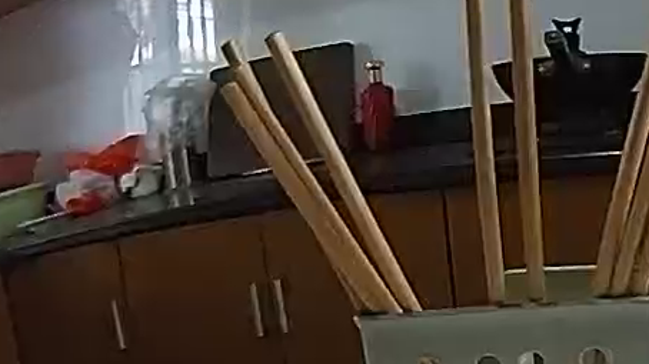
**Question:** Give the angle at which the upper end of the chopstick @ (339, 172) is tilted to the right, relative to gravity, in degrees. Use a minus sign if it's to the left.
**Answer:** -20

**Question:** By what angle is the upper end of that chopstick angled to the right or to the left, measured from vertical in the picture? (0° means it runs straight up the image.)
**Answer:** left by 26 degrees

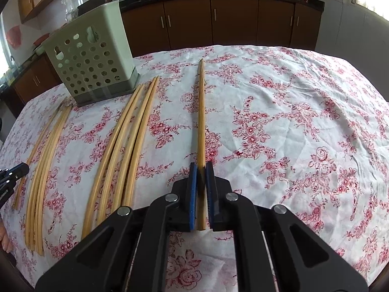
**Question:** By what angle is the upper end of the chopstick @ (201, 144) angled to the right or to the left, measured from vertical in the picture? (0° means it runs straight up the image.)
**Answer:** 0 degrees

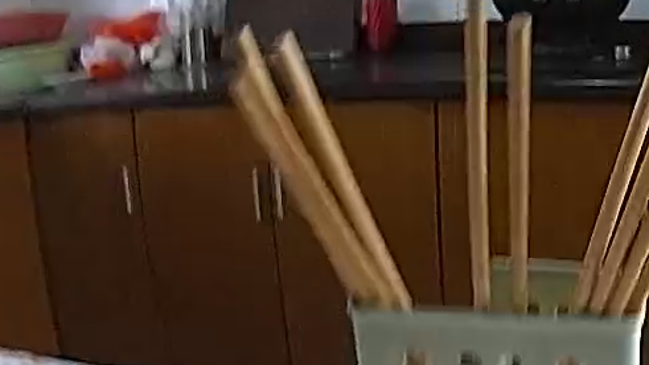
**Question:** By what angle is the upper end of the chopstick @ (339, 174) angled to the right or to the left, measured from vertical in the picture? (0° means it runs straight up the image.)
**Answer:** left by 25 degrees

